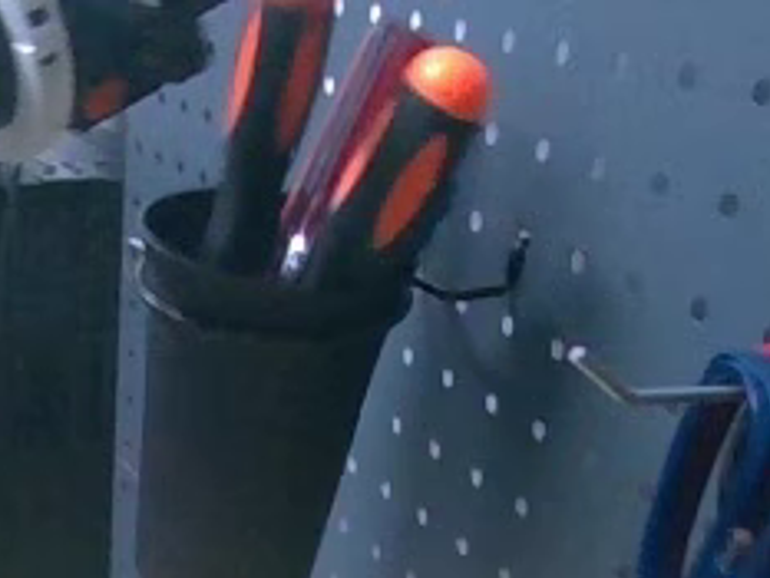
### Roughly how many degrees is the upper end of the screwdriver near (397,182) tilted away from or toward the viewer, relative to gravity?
Toward by 8 deg.

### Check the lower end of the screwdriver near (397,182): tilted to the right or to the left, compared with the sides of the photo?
Left.

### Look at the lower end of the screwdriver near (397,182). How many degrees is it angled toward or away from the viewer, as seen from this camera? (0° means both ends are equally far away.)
Away by 17 deg.

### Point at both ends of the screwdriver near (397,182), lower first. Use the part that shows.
(332,302) and (467,52)

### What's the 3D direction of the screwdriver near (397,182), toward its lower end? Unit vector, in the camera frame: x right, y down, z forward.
x=-0.47, y=0.82, z=0.34

